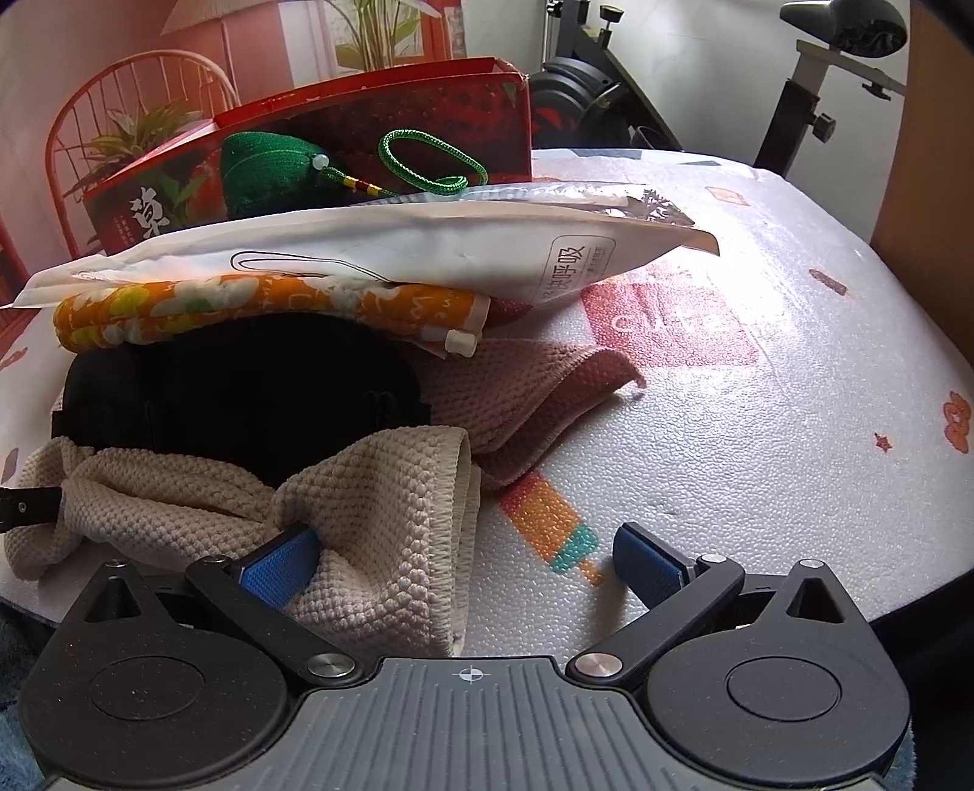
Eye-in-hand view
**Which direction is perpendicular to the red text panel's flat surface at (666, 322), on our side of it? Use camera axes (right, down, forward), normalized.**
[-0.06, -0.70, -0.71]

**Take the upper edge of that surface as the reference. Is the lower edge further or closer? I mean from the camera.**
Closer

